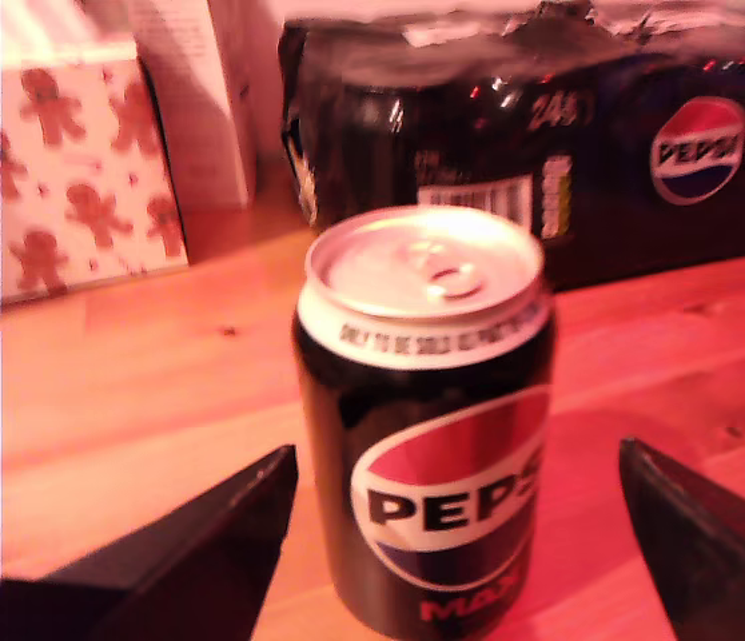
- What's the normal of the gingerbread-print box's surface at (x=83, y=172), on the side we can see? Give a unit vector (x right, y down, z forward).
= (0.34, 0.49, -0.80)
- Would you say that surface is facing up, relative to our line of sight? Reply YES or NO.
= NO
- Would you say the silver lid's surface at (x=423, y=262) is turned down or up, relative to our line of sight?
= Up.
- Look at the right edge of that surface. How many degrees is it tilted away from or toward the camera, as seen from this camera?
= 0°.
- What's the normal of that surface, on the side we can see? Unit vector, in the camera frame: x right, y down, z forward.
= (-0.05, -0.80, -0.59)
